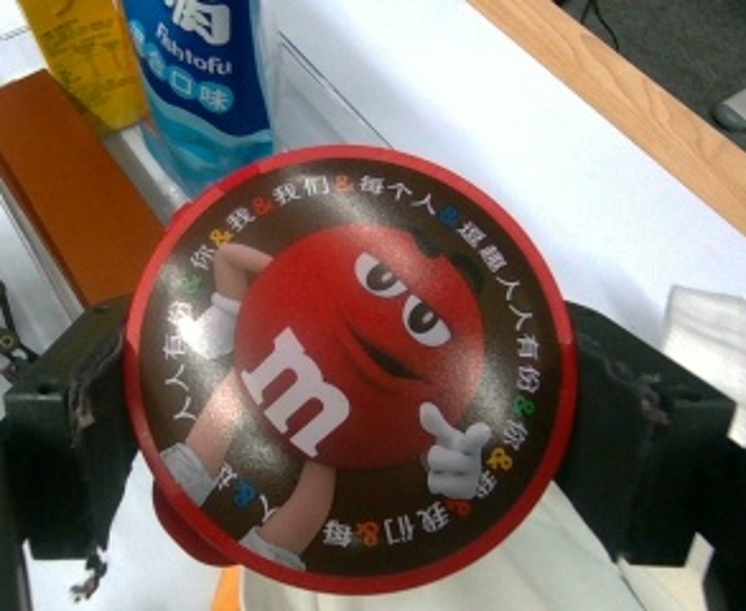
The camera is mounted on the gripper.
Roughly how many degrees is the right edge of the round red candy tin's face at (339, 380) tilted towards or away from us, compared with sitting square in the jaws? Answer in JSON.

{"direction": "towards", "degrees": 2}

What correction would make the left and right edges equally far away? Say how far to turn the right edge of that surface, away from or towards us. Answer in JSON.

{"turn": "towards", "degrees": 4}

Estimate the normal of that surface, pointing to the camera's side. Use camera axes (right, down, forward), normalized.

x=0.13, y=-0.17, z=-0.98

